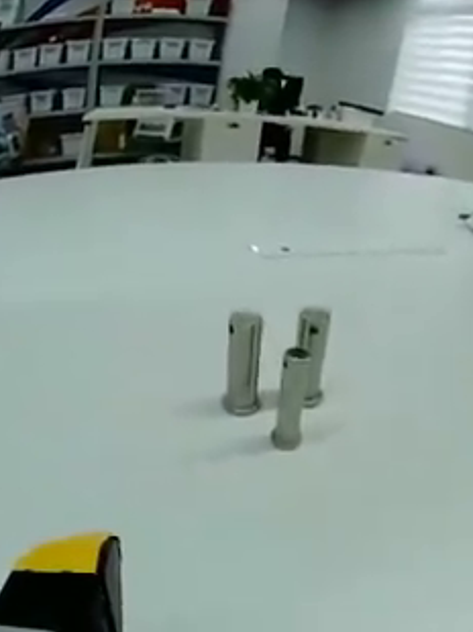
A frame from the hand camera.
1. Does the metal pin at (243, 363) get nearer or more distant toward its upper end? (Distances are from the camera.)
nearer
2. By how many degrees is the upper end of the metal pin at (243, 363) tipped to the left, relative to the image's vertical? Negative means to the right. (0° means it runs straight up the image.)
-2
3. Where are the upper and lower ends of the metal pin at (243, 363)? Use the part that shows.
(245, 311) and (241, 415)
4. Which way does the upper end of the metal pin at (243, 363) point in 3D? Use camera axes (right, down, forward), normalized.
[0.03, -0.87, -0.49]
